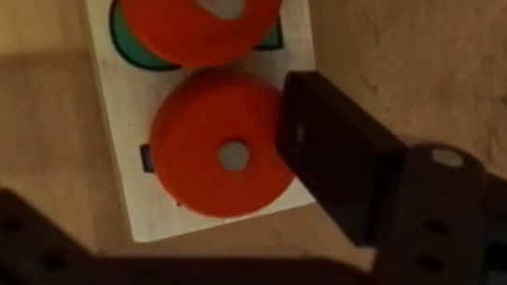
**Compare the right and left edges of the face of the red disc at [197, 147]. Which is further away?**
the right edge

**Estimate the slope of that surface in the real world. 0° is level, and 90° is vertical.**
6°

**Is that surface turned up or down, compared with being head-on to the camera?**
down

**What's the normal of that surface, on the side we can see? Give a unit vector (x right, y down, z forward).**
(0.33, 0.33, -0.88)

